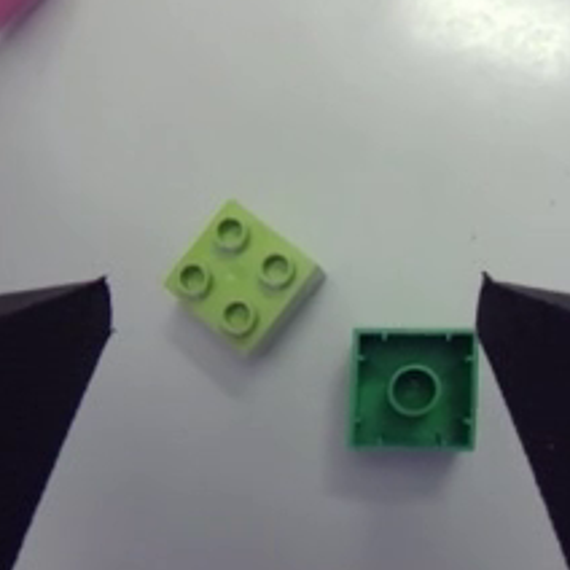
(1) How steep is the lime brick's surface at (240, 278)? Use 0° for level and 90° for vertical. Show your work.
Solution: Normal (right, down, forward): [-0.17, -0.12, -0.98]
Up: [-0.17, -0.12, -0.98]
Result: 0 deg
